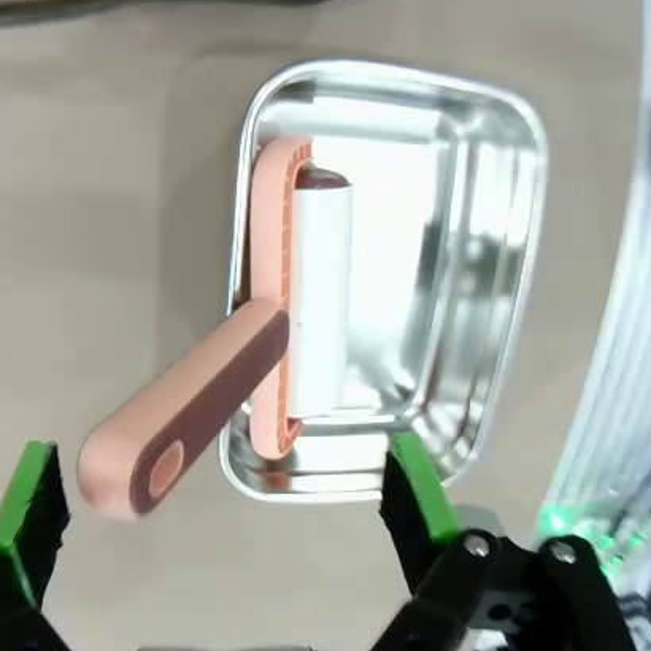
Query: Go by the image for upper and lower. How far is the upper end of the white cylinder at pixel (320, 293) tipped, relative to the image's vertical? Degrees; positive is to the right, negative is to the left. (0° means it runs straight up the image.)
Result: 1
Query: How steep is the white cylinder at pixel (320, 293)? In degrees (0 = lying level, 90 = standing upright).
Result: 1 deg
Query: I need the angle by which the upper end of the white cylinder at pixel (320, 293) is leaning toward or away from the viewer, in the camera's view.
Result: toward the viewer by 21 deg
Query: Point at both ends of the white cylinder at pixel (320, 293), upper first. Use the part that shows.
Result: (321, 167) and (315, 419)
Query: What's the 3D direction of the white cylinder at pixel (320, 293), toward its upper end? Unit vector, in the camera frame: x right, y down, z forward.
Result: (0.03, -0.92, -0.39)
